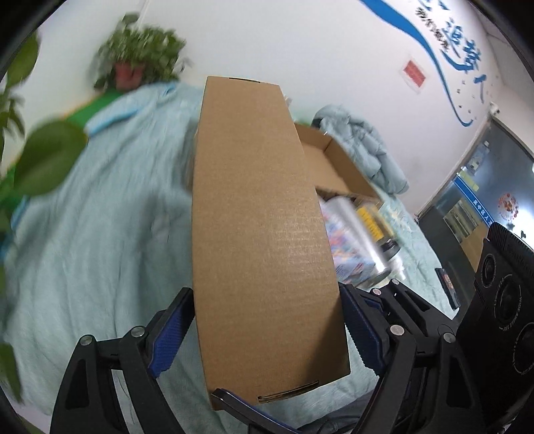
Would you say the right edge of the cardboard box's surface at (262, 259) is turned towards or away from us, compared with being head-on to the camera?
away

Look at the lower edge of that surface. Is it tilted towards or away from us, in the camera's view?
towards

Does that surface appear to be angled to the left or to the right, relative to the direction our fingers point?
right

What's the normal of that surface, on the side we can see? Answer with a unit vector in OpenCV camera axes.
[0.26, -0.43, -0.86]

